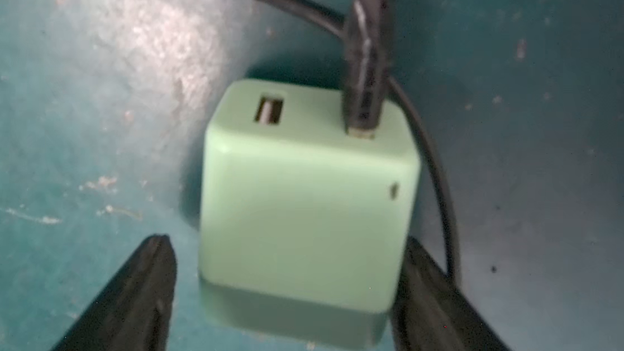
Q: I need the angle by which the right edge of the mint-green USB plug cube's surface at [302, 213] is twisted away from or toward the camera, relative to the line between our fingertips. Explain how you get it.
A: Normal (right, down, forward): (-0.02, 0.51, -0.86)
Line between the fingertips: (0.99, -0.01, 0.11)
Result: 7° toward.
